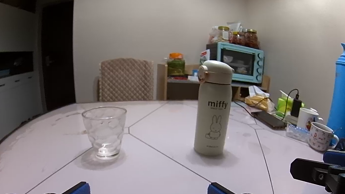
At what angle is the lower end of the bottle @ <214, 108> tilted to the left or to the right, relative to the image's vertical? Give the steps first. Ends: lower <207, 155>; upper <217, 60>
Result: 6° left
